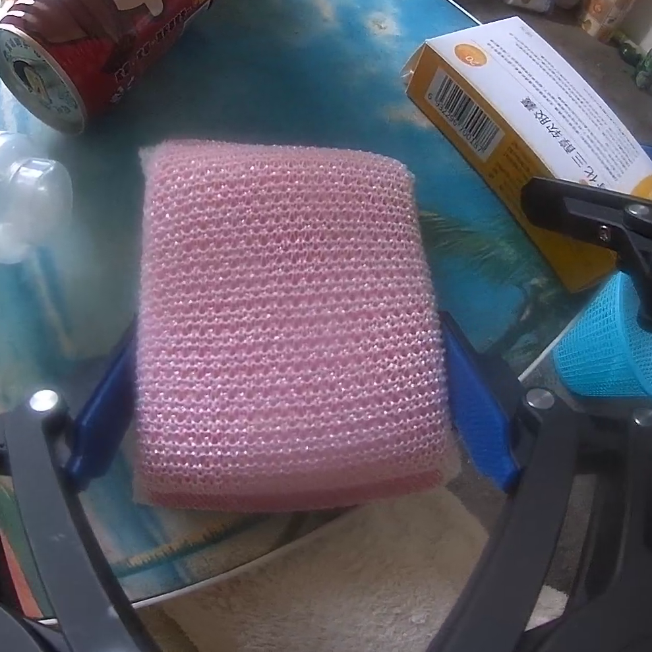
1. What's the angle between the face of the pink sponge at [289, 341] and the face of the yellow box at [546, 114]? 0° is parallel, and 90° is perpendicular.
5°
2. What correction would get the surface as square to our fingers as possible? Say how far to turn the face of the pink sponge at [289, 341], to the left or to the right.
turn it left by 3°
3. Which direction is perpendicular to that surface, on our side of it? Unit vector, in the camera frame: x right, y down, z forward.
[0.13, -0.17, -0.98]
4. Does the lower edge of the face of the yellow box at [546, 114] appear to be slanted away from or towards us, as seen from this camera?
towards
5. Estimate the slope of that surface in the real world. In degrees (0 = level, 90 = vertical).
5°
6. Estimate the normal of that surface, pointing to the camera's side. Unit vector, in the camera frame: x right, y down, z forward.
[0.04, -0.19, -0.98]
